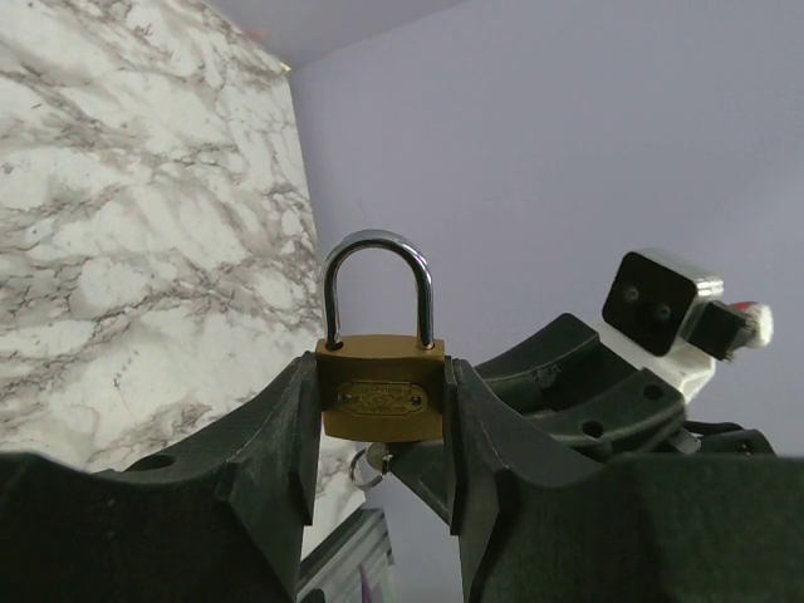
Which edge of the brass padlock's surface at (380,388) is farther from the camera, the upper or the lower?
The lower edge.

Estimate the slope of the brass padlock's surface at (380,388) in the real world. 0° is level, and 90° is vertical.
76 degrees.

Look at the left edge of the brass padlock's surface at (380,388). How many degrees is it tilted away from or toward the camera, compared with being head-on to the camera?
4 degrees away from the camera.

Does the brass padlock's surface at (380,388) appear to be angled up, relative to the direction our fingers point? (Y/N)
Y

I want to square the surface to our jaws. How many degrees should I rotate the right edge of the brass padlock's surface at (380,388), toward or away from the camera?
Turn it 1 degree away from the camera.

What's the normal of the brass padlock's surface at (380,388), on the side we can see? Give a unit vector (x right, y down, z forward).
x=-0.02, y=0.25, z=-0.97

